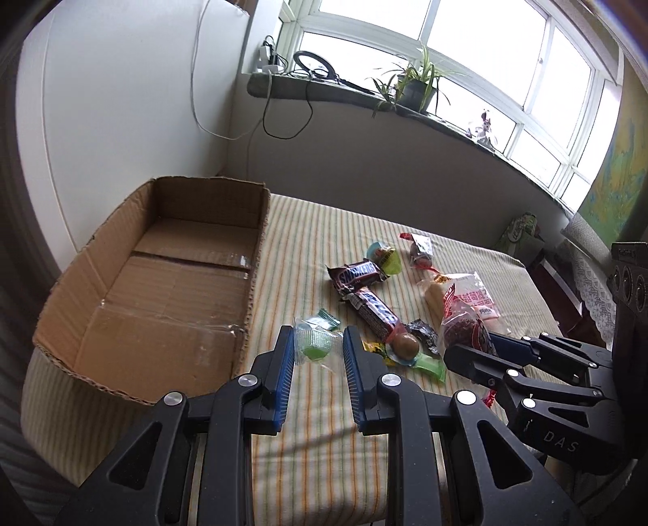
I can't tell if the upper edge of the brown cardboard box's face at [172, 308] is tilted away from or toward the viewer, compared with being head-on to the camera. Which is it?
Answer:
Away.
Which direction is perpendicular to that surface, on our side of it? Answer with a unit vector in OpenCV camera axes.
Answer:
x=0.24, y=-0.73, z=-0.64
